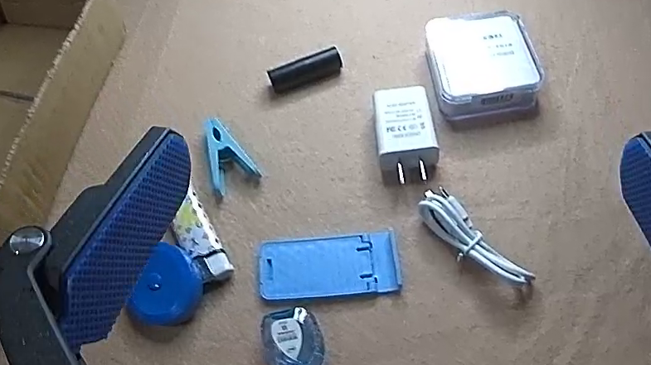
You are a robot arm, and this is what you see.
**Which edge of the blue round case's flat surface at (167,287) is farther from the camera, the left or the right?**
the left edge

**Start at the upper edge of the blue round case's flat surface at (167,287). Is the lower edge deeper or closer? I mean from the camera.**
closer

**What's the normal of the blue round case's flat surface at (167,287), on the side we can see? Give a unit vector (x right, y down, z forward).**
[-0.23, -0.33, -0.91]

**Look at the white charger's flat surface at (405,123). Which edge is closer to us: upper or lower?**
the lower edge

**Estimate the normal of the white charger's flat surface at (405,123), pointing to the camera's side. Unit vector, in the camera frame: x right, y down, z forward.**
[-0.14, -0.46, -0.88]

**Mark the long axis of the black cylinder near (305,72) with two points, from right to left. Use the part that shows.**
(342,58) and (269,85)

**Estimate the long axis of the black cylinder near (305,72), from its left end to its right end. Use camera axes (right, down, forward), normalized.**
[0.92, -0.40, 0.06]

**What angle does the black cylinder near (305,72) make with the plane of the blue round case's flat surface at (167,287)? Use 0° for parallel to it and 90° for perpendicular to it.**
7 degrees

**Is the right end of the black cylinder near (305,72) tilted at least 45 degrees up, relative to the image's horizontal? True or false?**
false

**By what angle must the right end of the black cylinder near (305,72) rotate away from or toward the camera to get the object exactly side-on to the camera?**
turn it toward the camera by 6 degrees

